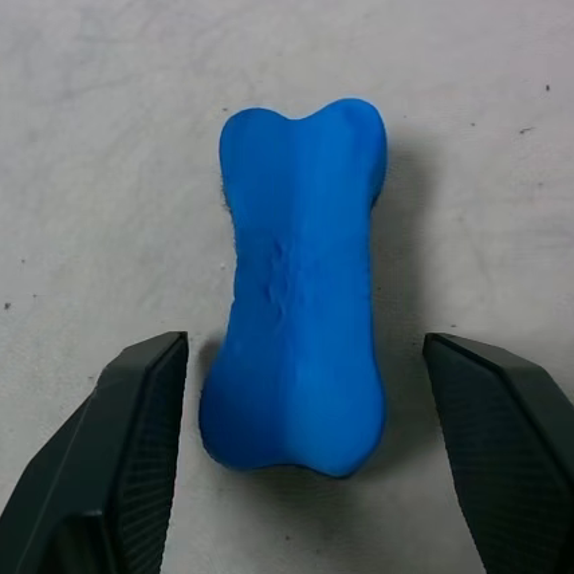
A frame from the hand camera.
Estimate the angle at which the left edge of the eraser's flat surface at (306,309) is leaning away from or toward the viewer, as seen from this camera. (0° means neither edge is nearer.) away by 7 degrees
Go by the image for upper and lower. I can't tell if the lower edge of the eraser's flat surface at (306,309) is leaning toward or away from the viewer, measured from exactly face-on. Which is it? toward
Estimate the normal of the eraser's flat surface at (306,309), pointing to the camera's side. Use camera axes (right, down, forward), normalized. x=-0.15, y=-0.35, z=-0.92
